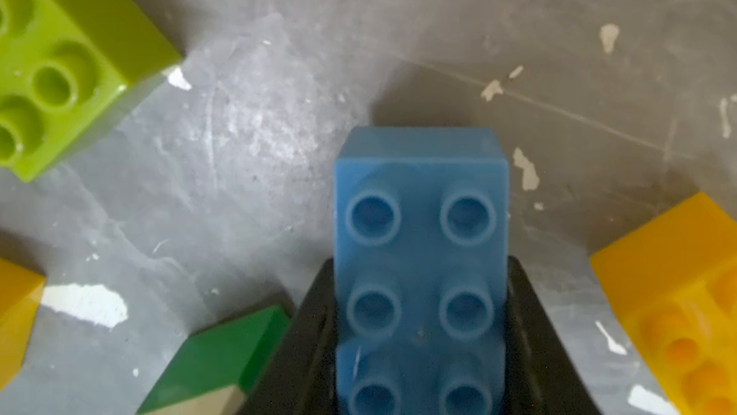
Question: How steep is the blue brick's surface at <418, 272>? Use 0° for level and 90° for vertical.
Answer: 14°

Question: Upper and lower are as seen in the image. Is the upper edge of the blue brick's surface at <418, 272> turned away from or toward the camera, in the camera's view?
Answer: toward

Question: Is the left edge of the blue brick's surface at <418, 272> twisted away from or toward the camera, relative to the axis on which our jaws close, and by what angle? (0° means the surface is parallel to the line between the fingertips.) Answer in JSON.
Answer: {"direction": "toward", "degrees": 1}

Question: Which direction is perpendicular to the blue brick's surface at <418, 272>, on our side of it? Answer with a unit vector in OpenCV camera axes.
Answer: [-0.10, 0.30, -0.95]

